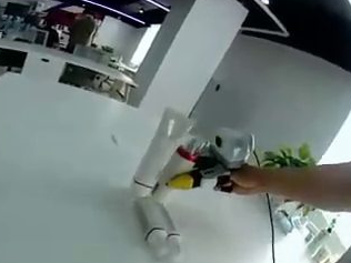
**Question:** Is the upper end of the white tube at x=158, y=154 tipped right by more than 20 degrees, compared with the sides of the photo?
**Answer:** Yep

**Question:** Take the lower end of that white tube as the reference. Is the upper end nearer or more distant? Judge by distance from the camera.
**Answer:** Nearer

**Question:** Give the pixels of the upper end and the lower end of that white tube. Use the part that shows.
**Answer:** x=180, y=112 and x=135, y=195

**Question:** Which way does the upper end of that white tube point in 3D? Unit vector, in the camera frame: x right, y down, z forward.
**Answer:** (0.48, -0.86, -0.15)

